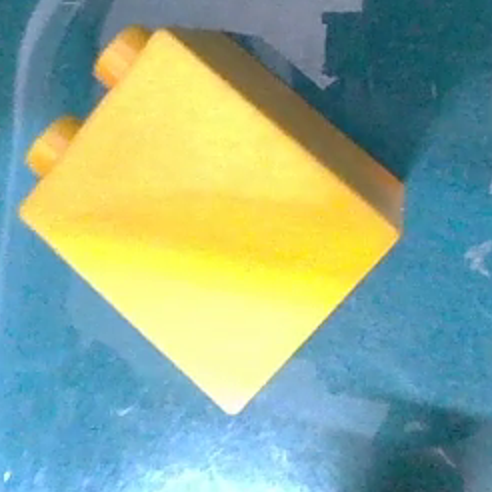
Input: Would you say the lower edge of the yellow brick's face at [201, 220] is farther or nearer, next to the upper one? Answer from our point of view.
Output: Farther
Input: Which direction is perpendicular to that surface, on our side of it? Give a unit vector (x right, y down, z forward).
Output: [-0.18, 0.27, -0.95]
